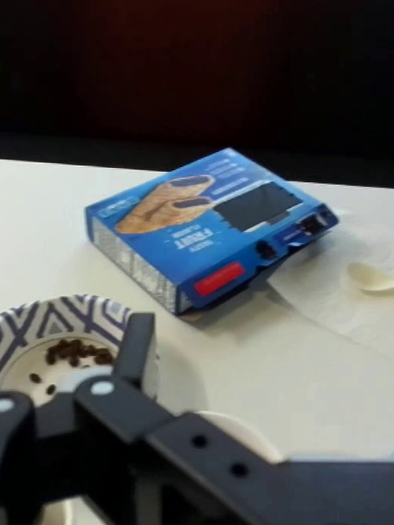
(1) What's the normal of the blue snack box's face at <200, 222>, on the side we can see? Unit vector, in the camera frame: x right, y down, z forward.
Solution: (0.05, -0.74, -0.67)
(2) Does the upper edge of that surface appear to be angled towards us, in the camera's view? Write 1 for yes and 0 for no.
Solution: 0
